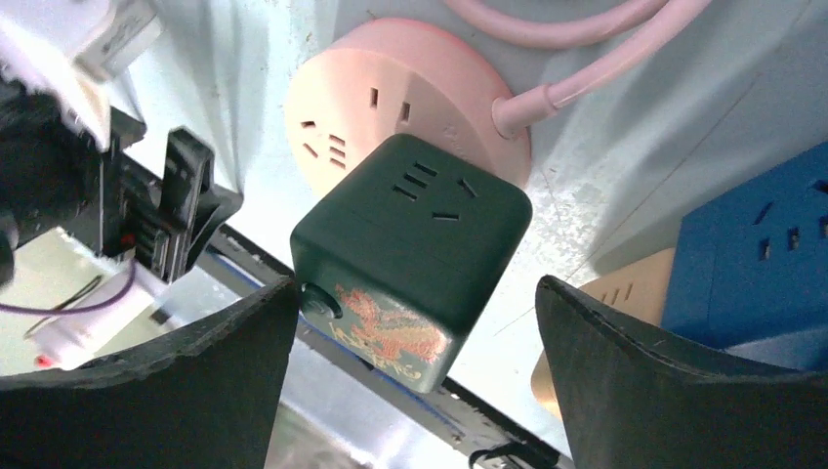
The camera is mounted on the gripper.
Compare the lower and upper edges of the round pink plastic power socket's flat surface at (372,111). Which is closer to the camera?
The upper edge

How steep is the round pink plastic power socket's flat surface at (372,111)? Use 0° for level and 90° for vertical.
2 degrees

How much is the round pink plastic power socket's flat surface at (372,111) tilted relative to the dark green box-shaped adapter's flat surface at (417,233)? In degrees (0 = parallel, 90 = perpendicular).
83 degrees

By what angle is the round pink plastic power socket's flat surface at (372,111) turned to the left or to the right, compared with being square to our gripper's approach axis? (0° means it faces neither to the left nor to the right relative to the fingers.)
To the left by 30 degrees

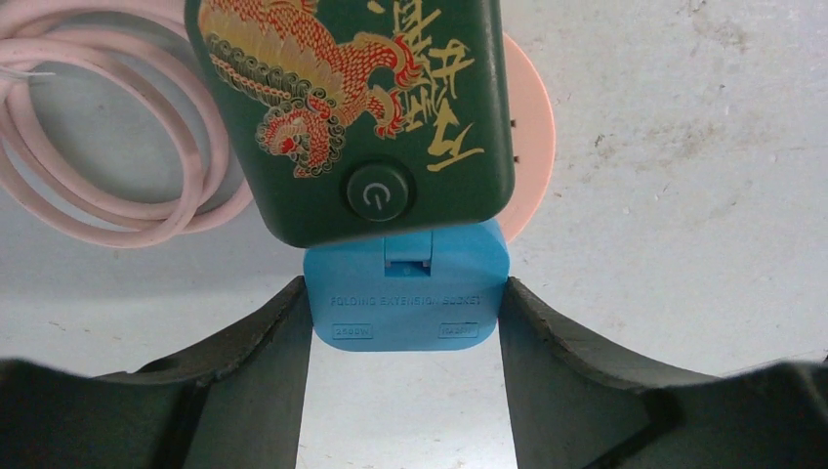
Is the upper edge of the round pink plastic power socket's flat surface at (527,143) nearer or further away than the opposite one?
Nearer

